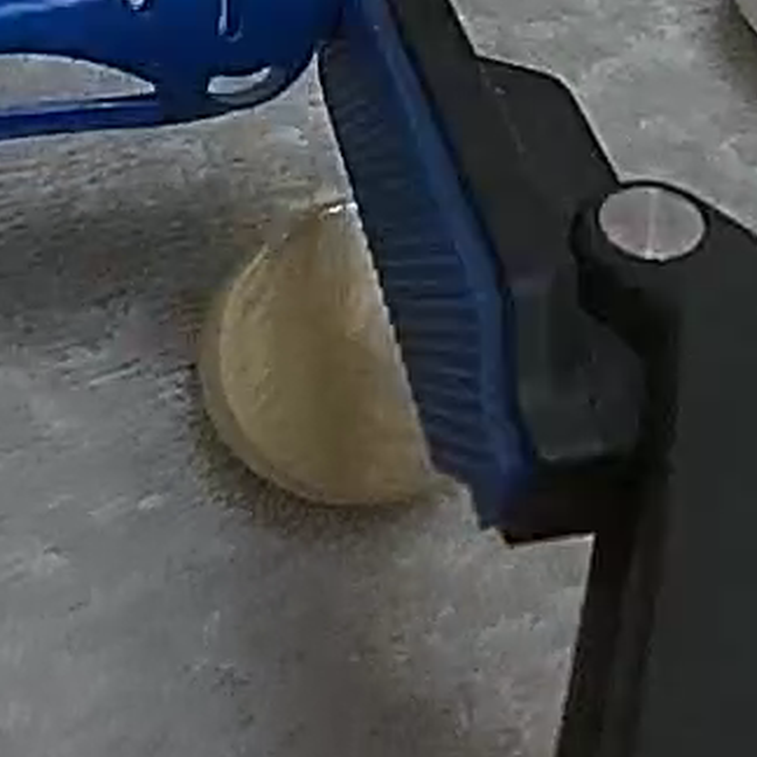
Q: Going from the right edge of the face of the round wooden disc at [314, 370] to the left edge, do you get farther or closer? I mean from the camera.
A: Closer.
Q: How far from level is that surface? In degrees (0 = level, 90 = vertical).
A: 2 degrees.
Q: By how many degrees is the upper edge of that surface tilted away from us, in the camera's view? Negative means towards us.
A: 4
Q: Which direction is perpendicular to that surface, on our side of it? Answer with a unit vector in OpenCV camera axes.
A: [0.27, -0.07, -0.96]
